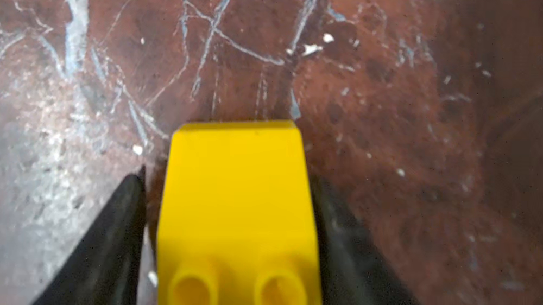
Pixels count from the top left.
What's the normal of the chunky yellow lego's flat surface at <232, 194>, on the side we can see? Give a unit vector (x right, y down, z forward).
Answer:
x=0.03, y=-0.52, z=-0.85
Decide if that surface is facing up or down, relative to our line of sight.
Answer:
Up.
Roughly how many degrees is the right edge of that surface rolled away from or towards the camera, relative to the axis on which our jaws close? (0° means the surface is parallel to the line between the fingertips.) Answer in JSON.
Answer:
{"direction": "towards", "degrees": 4}
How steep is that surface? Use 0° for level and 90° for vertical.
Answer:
43 deg.
